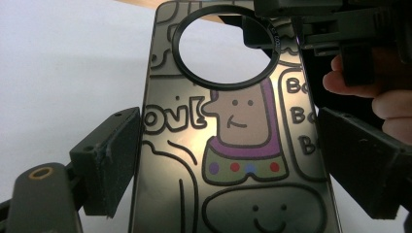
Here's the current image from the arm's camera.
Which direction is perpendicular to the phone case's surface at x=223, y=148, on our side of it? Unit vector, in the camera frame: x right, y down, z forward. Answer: x=-0.02, y=-0.40, z=-0.92
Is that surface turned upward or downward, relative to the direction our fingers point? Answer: Up
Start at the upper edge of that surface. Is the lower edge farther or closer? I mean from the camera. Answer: Closer
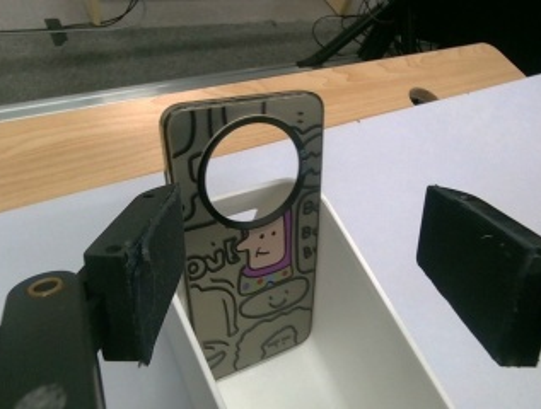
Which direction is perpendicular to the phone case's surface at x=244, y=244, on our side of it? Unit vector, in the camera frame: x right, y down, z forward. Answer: x=0.46, y=0.39, z=-0.80
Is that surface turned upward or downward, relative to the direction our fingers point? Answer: Down
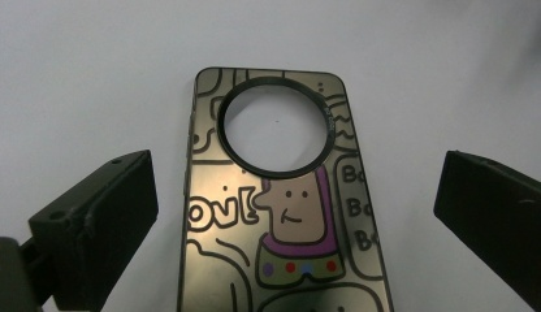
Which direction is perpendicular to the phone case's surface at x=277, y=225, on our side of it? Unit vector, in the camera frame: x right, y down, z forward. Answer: x=0.13, y=-0.45, z=-0.89
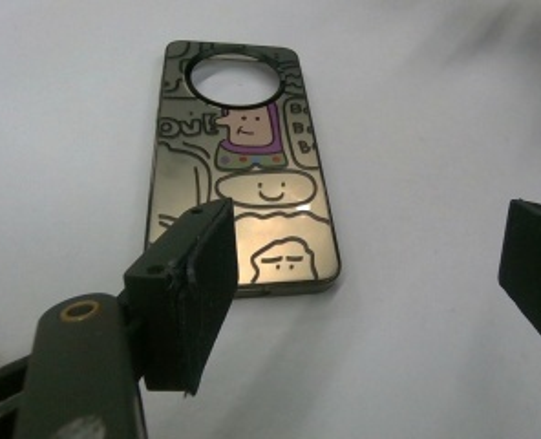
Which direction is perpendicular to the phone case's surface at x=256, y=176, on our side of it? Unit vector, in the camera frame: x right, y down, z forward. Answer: x=0.07, y=-0.56, z=-0.83
